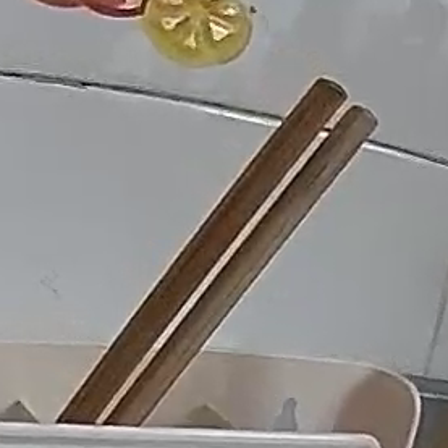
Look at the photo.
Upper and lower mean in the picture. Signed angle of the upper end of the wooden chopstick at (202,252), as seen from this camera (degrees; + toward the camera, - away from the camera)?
10
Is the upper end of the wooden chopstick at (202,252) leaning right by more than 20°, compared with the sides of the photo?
Yes.
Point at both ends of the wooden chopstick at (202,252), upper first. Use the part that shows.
(336,83) and (71,428)
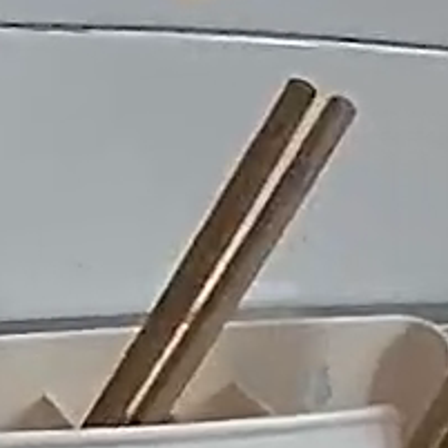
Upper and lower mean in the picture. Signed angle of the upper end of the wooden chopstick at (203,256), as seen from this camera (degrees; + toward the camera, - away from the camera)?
17
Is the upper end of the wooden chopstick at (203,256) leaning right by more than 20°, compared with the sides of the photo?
Yes.
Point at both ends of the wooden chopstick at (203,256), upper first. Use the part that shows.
(307,81) and (96,431)
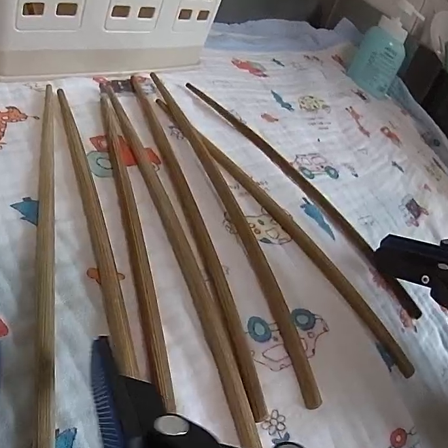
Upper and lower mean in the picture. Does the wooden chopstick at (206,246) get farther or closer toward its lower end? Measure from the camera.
Closer.
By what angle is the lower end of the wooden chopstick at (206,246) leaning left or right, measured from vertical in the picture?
Right by 21°.
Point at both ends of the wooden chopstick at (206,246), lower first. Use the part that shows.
(260,421) and (130,78)
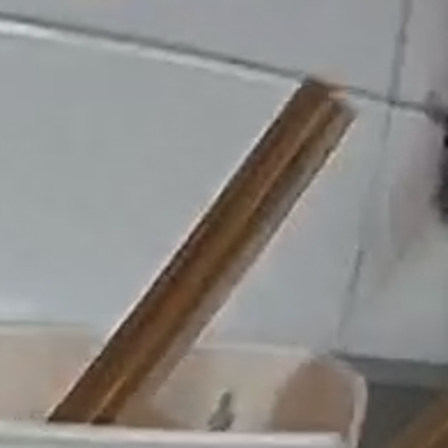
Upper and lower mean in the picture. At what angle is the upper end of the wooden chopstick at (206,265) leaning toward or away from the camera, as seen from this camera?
Toward by 8°.
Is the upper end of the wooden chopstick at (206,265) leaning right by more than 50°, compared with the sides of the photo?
No.
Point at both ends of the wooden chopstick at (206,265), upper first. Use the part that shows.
(335,91) and (72,438)
